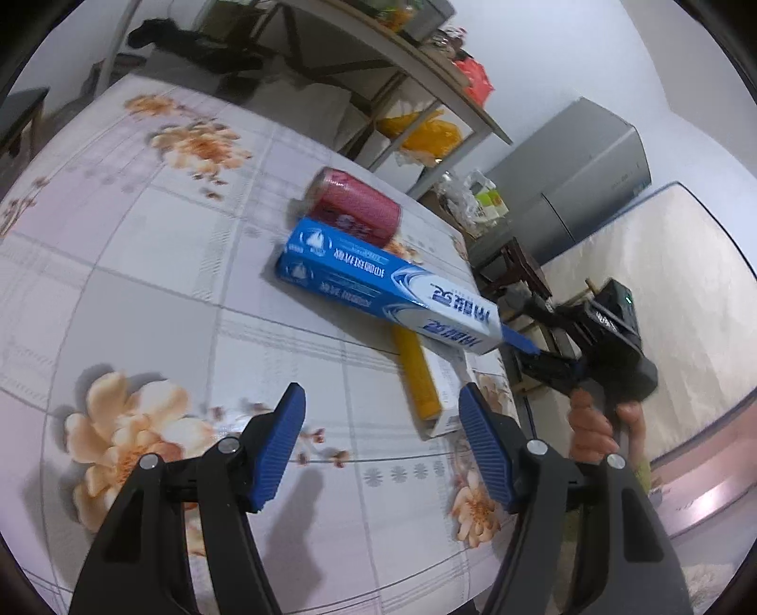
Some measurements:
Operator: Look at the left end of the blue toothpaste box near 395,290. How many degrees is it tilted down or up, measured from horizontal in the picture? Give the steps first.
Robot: Ends: left 285,243; right 503,341
Result: 24° up
